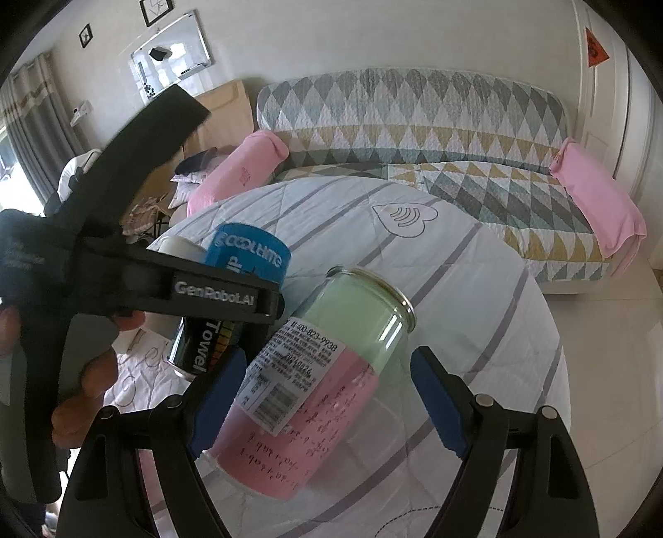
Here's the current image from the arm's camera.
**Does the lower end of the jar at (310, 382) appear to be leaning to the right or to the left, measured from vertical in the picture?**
To the left.

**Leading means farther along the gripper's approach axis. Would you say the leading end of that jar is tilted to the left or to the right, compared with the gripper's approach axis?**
To the right.

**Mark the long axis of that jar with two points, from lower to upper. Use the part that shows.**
(238, 482) and (377, 275)

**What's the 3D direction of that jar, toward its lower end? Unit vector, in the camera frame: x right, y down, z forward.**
x=-0.52, y=0.71, z=-0.48

